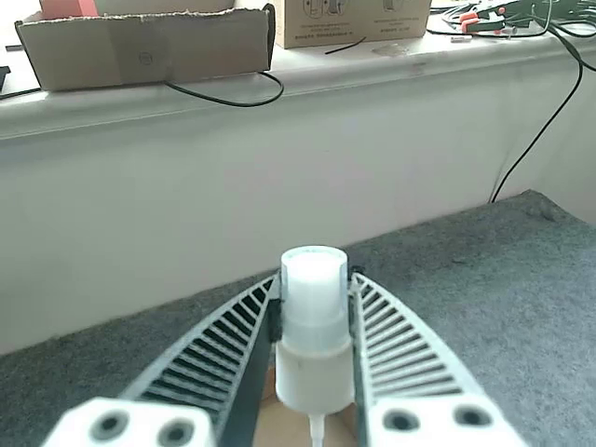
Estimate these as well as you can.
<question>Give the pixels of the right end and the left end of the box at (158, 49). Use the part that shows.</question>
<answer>(276, 39) and (25, 61)</answer>
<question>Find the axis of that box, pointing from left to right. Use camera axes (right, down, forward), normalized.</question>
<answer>(0.95, -0.18, 0.24)</answer>
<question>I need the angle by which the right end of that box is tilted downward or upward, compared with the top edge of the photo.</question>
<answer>upward by 5 degrees</answer>
